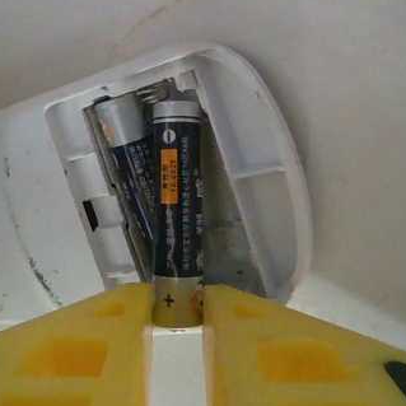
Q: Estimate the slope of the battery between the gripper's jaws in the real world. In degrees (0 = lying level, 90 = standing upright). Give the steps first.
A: Ends: lower column 178, row 327; upper column 179, row 101
Axis, upper to lower (right, down, forward): [-0.01, 1.00, 0.09]
Up: [-0.43, 0.33, -0.84]
Result: 15°
